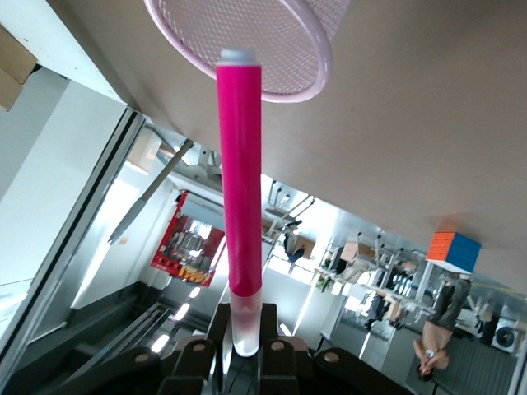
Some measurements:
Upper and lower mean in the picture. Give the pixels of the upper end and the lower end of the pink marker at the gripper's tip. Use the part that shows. (x=235, y=49) and (x=248, y=357)
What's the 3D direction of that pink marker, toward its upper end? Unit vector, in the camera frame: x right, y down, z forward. (-0.01, -0.89, -0.45)
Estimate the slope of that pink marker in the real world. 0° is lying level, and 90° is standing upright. 48 deg
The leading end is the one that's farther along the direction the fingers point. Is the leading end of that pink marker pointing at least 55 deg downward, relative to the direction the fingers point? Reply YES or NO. YES
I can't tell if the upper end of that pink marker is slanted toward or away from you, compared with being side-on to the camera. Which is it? toward
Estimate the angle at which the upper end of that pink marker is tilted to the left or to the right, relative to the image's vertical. left by 3 deg
